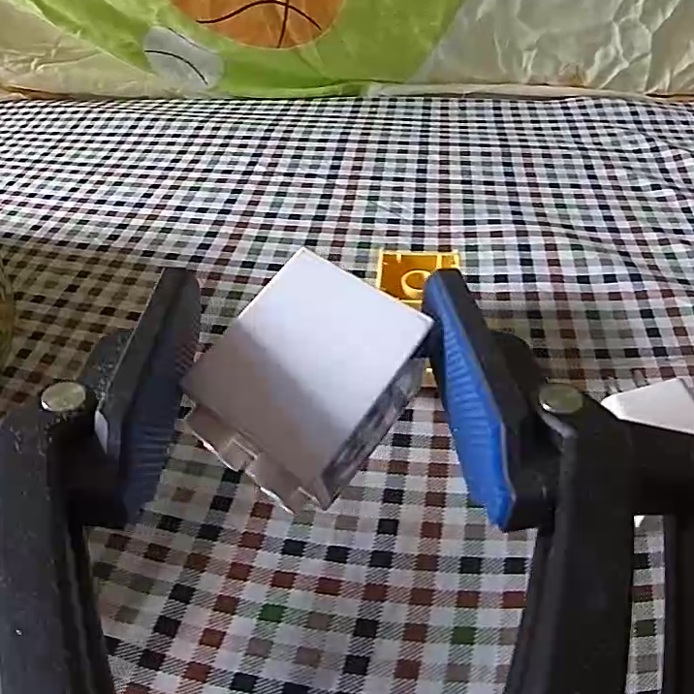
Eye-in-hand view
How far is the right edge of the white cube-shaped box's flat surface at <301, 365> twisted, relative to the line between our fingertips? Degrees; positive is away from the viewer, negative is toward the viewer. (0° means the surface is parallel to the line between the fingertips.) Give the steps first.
Normal (right, down, forward): [0.03, -0.42, -0.91]
Line between the fingertips: [1.00, -0.01, 0.07]
Result: -1
